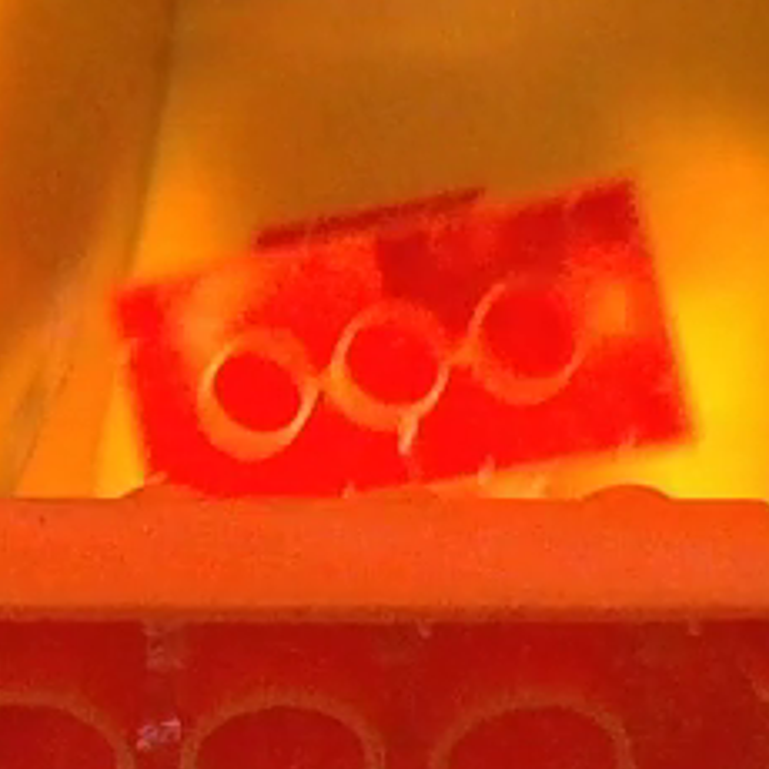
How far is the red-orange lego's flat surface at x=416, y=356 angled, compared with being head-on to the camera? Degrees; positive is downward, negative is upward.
3

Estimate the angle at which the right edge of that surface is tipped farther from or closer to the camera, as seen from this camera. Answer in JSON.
{"direction": "closer", "degrees": 1}

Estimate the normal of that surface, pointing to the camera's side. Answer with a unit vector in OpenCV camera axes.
(-0.04, 0.07, -1.00)

